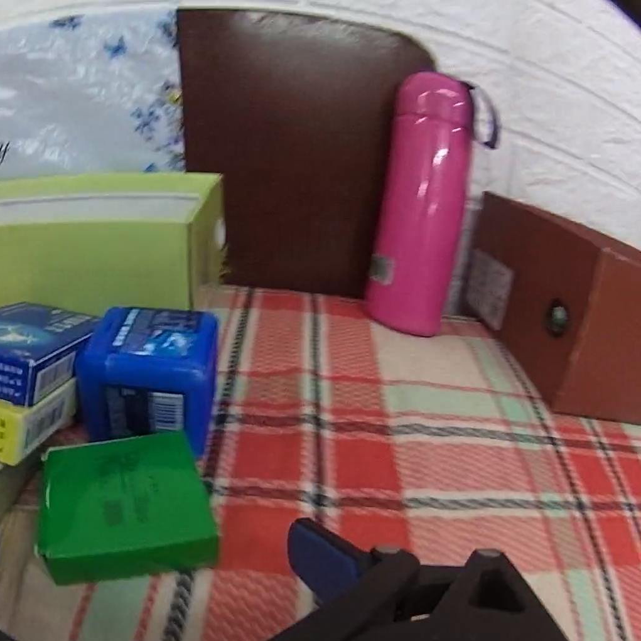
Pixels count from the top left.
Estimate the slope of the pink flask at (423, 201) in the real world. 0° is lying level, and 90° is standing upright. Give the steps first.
Ends: upper (433, 71); lower (399, 331)
Axis, lower to upper (right, down, forward): [0.21, -0.96, -0.20]
Up: [0.14, -0.88, -0.44]
Result: 75 deg
